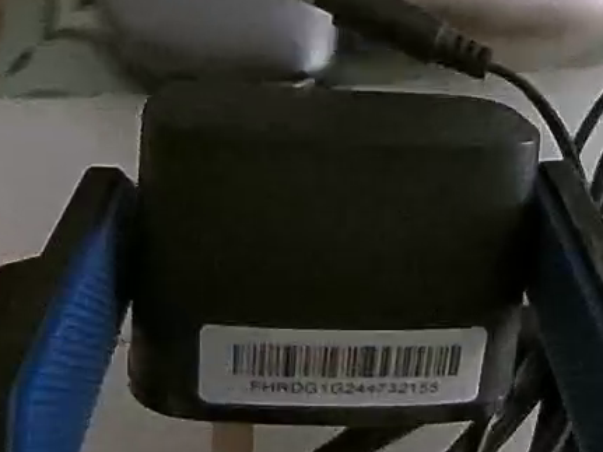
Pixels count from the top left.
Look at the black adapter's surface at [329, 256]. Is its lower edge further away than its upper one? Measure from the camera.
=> Yes
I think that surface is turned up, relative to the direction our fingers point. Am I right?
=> Yes
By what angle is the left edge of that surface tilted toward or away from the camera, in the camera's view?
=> 3 degrees toward the camera
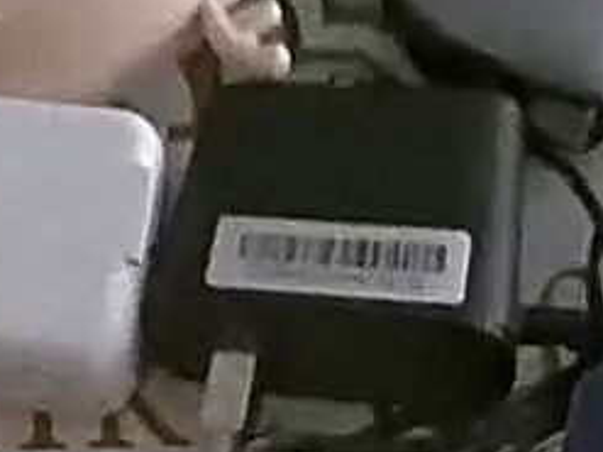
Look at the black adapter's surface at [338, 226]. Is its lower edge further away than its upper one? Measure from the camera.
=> No
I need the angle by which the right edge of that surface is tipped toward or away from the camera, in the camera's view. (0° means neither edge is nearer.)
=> 3 degrees toward the camera
